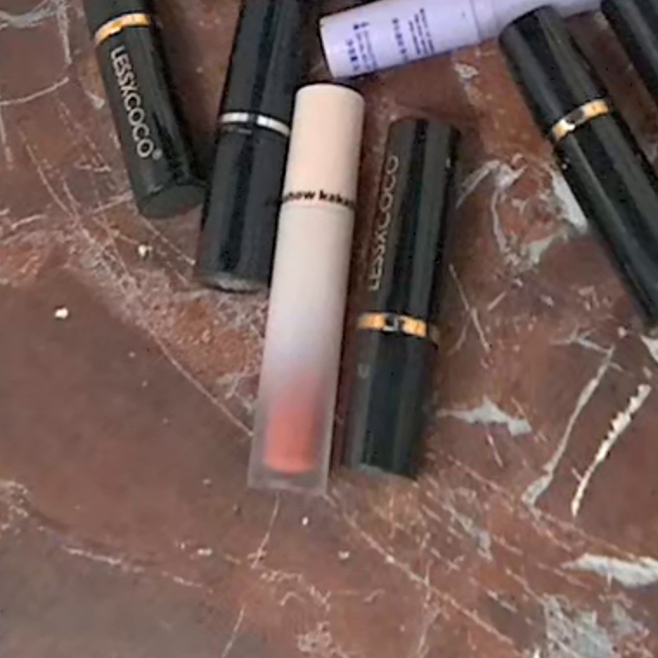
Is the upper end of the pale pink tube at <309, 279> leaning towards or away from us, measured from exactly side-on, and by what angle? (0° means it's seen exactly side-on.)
10° away from us
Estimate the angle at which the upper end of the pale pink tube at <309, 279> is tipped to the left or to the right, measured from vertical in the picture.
6° to the right
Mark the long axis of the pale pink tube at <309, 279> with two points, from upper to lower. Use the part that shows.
<330, 84> and <286, 488>
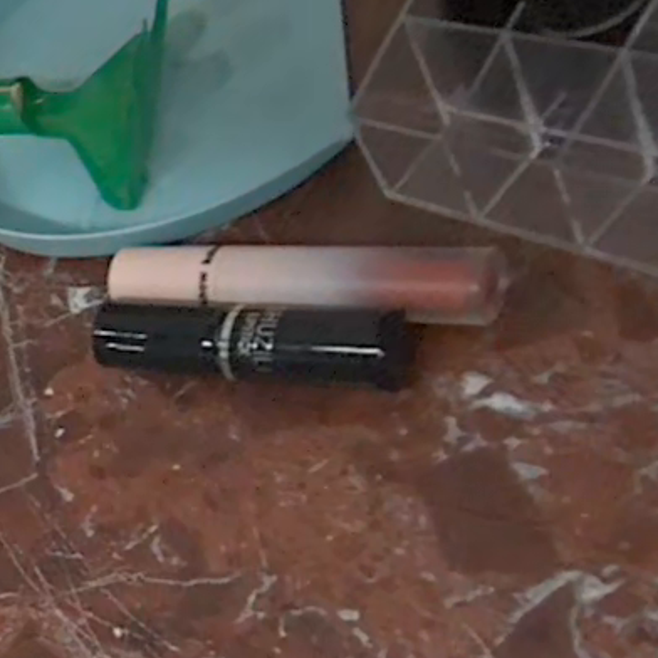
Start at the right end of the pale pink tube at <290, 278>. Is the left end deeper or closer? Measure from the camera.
deeper
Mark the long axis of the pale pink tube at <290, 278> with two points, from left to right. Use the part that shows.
<106, 275> and <507, 283>
